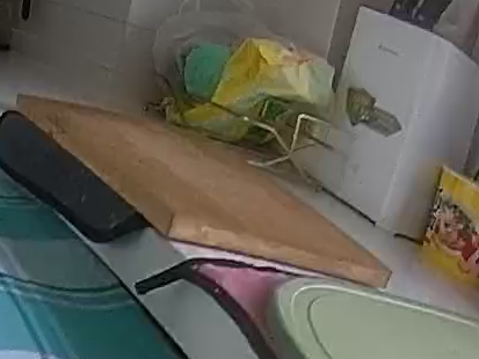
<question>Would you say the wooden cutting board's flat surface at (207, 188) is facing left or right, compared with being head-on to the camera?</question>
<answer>right</answer>
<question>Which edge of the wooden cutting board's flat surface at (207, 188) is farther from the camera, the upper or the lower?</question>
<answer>the upper edge</answer>
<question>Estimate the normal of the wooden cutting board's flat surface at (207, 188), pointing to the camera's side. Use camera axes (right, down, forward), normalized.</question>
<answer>x=0.34, y=-0.92, z=-0.19</answer>
